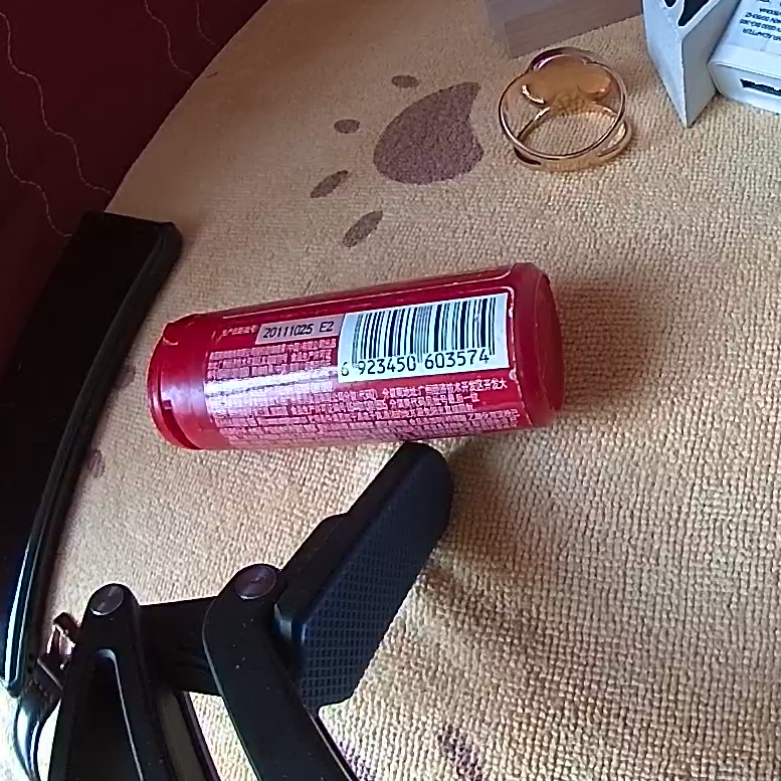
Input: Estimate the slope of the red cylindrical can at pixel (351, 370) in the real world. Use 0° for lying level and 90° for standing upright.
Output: 1°
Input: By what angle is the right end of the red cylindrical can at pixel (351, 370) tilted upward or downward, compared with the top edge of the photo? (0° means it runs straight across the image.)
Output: Upward by 5°
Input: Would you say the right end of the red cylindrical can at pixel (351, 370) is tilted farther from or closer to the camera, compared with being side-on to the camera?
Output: Closer to the camera
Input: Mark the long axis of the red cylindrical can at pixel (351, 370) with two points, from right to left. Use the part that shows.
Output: (561, 349) and (146, 384)
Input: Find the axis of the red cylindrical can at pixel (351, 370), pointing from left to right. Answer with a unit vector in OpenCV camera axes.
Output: [0.90, -0.09, -0.42]
